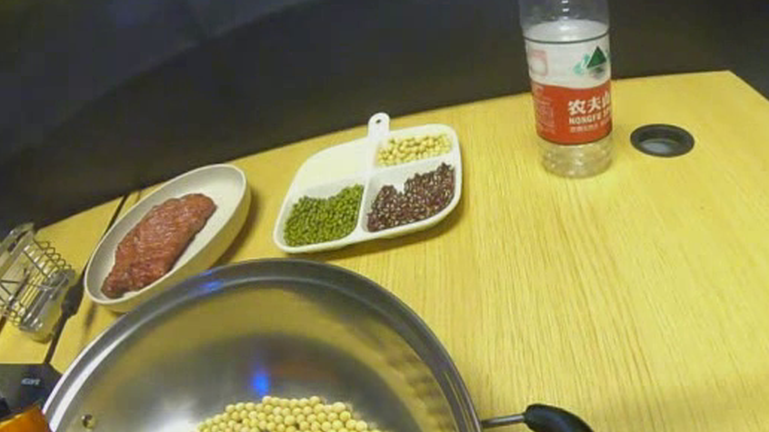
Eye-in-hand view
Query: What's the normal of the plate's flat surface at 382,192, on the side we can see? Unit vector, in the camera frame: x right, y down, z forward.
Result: (-0.34, -0.73, -0.60)
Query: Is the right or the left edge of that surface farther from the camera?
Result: the left edge
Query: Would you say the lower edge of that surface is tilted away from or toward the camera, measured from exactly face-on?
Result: toward the camera
